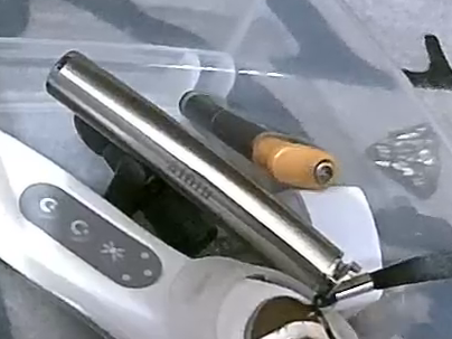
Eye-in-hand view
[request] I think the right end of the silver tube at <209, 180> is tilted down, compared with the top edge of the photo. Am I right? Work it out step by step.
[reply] Ends: right <358, 300>; left <52, 68>
Result: yes
